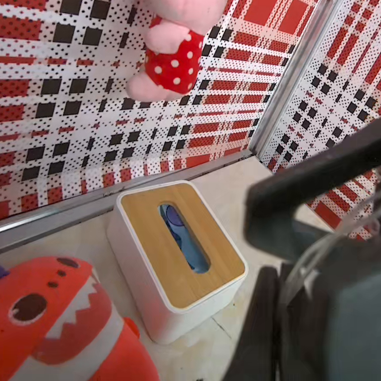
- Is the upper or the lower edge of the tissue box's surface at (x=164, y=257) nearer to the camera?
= Lower
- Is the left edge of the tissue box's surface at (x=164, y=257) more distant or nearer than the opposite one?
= Nearer
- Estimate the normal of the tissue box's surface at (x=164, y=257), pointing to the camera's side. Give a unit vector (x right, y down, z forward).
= x=0.31, y=-0.70, z=-0.64
